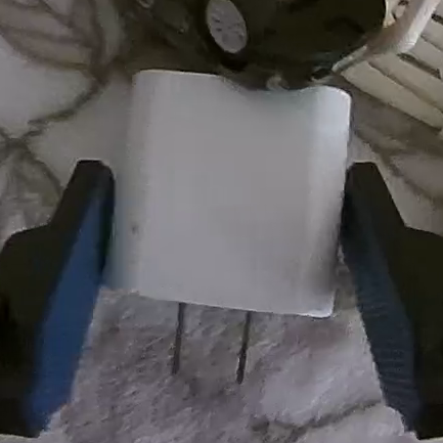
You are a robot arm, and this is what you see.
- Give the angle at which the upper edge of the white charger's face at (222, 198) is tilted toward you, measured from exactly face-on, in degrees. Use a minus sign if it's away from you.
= -3
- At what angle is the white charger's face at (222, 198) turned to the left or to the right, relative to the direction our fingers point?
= To the left by 5°.
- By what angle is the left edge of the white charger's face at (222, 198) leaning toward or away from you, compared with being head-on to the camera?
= Away from me by 3°.
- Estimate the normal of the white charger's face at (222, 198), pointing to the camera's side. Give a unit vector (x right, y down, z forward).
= (-0.06, -0.01, -1.00)
